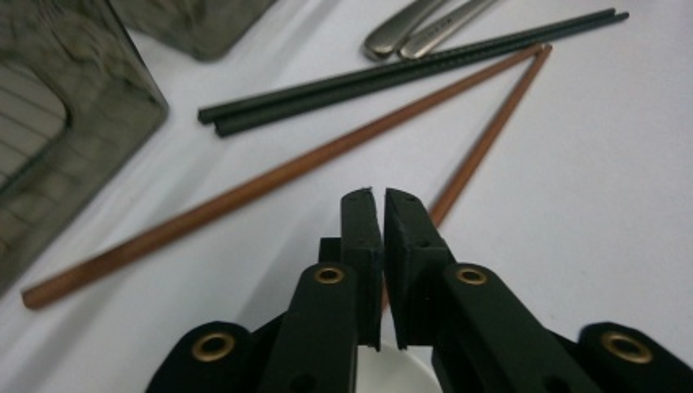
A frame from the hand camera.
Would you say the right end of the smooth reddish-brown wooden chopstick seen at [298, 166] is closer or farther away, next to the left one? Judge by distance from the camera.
farther away
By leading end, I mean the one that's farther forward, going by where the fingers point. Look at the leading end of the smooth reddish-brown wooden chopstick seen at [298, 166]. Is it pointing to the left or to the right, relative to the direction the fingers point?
right
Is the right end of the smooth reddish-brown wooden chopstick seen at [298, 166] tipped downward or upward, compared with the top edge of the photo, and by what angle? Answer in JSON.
{"direction": "up", "degrees": 27}
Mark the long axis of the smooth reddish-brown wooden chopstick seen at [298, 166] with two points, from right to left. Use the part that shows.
[540, 46] and [24, 304]
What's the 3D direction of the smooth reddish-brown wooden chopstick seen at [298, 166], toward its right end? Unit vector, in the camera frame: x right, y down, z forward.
(0.84, -0.46, 0.28)
